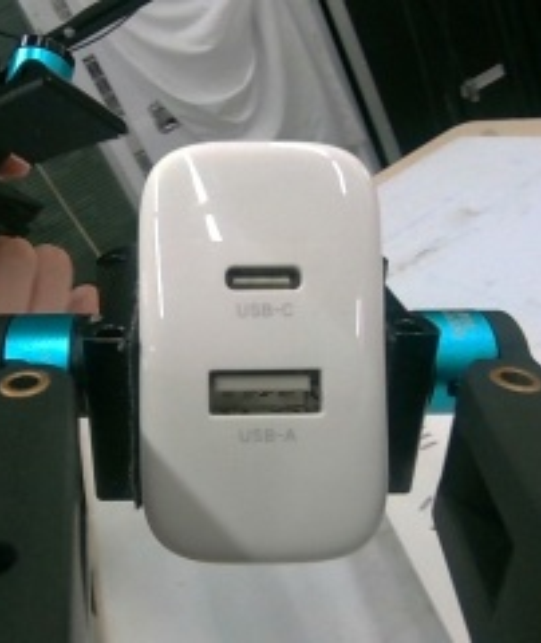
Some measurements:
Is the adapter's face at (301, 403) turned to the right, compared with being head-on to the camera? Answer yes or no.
yes

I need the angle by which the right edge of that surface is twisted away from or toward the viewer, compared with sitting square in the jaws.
0 degrees

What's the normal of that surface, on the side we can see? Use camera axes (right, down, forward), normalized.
[0.15, -0.04, -0.99]

